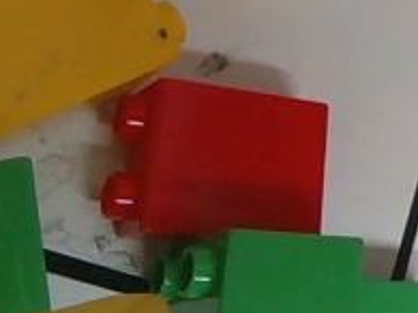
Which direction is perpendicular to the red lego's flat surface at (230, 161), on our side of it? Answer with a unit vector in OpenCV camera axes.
(0.34, -0.15, -0.93)
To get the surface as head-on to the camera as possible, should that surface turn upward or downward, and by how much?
Turn it 9 degrees down.
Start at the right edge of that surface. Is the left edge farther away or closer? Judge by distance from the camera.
Closer.
